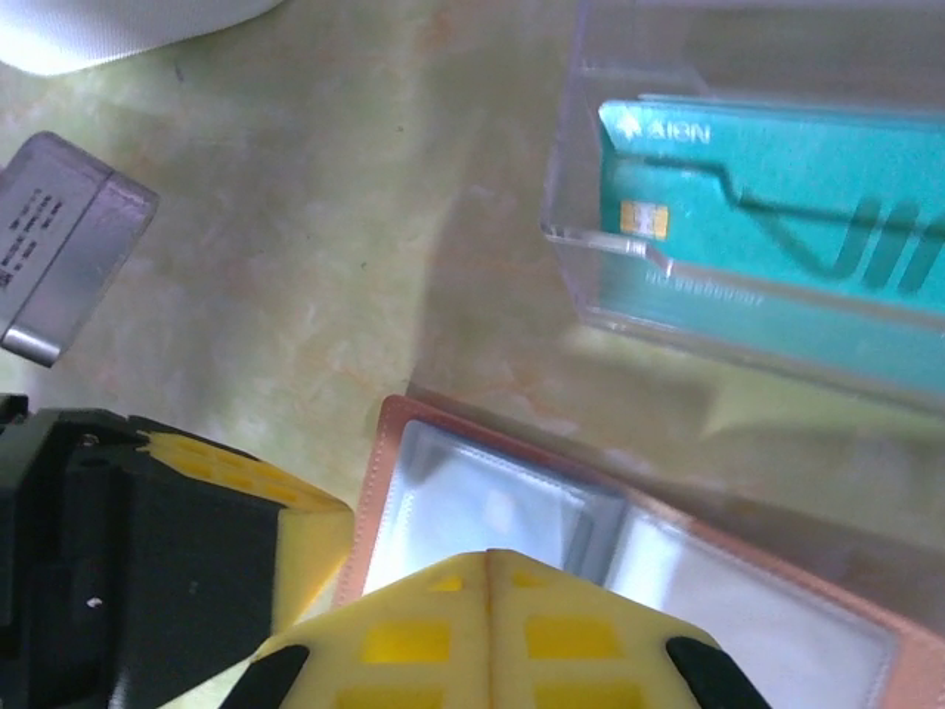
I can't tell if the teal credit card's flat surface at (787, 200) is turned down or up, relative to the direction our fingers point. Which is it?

Down.

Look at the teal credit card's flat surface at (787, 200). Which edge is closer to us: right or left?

Right.

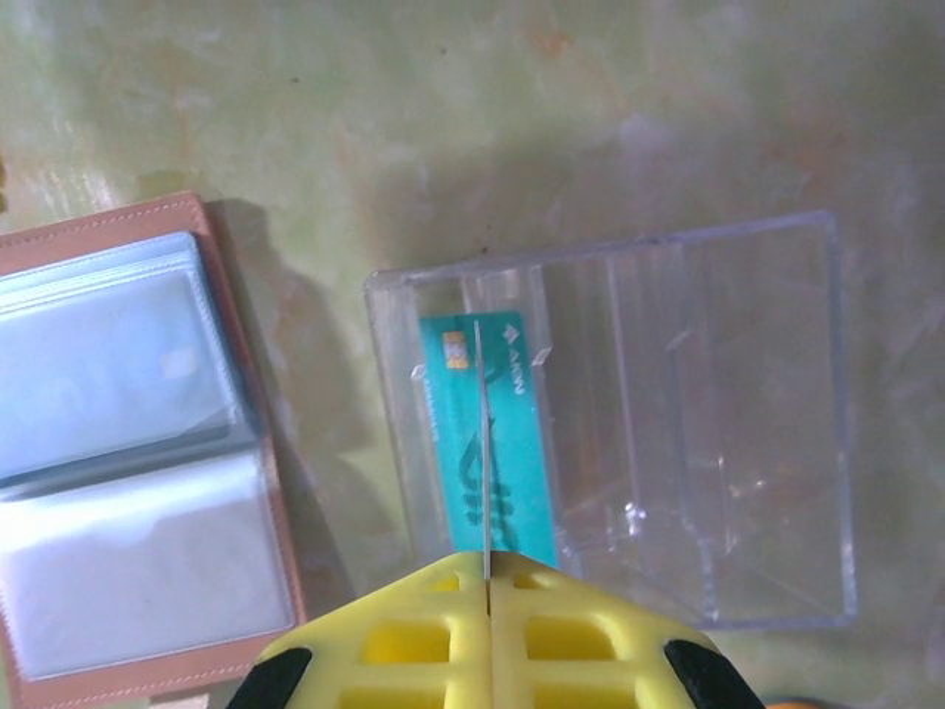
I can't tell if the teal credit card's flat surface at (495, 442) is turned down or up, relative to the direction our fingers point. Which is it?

Up.

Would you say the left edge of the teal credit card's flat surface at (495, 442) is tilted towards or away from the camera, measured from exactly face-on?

Away.

